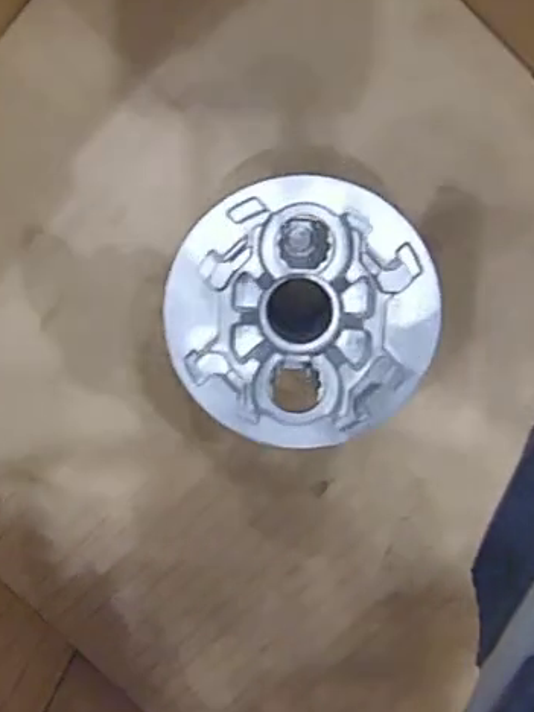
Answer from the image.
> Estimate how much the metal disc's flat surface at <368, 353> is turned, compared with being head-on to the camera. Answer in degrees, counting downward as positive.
14
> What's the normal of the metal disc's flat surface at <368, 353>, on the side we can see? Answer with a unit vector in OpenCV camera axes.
x=-0.07, y=0.25, z=-0.97
